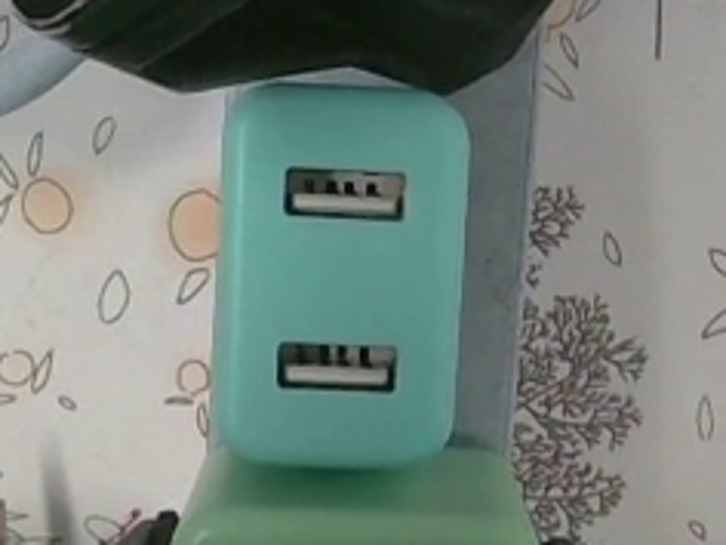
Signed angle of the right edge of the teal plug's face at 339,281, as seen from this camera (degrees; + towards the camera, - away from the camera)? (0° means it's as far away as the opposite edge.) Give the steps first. Normal (right, down, forward): x=0.07, y=-0.01, z=-1.00
Result: -3
